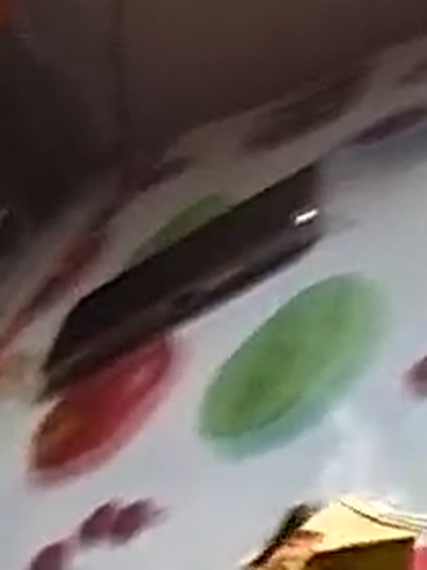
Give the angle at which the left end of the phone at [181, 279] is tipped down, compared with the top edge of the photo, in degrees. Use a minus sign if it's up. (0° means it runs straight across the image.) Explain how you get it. Ends: left [36, 367]; right [329, 195]
Result: 30
